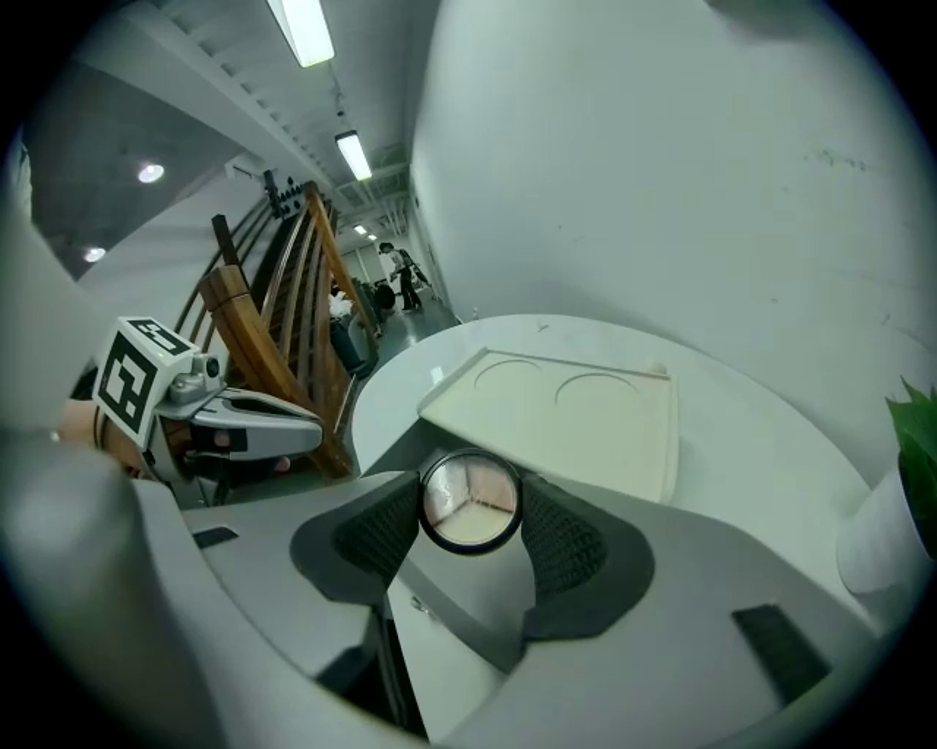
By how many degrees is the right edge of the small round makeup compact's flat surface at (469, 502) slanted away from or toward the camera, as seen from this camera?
0 deg
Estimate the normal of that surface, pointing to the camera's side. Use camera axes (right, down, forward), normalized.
[0.00, -0.45, -0.89]
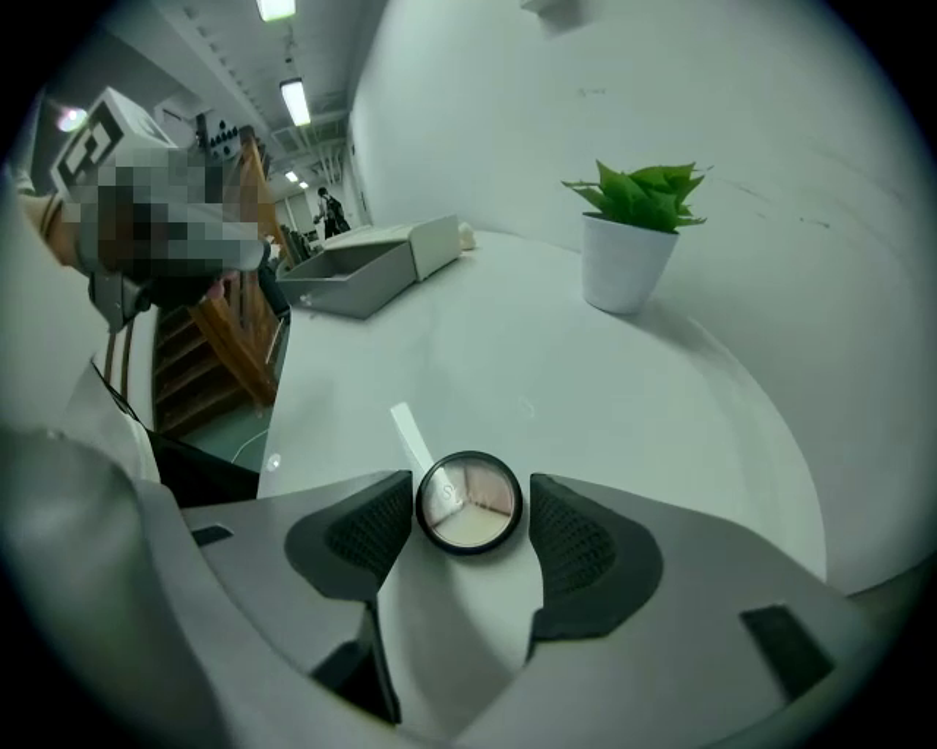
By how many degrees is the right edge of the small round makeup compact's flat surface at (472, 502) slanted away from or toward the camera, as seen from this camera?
6 deg toward
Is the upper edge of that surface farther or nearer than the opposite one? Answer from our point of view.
Farther
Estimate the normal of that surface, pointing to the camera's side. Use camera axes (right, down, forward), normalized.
[-0.12, -0.68, -0.73]
